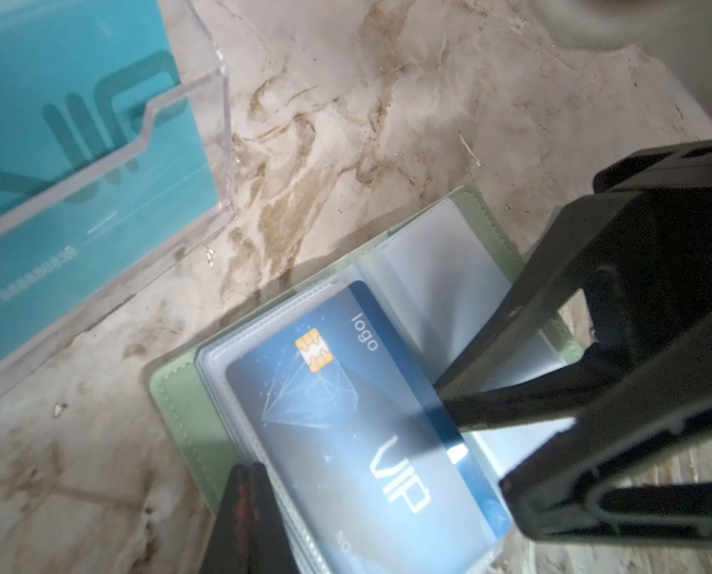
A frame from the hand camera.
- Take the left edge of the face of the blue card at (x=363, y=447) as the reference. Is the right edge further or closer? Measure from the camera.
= Further
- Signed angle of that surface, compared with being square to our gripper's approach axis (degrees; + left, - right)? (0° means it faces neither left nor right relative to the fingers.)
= -6
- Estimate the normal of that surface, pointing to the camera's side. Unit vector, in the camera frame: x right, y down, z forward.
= [0.41, -0.22, -0.89]
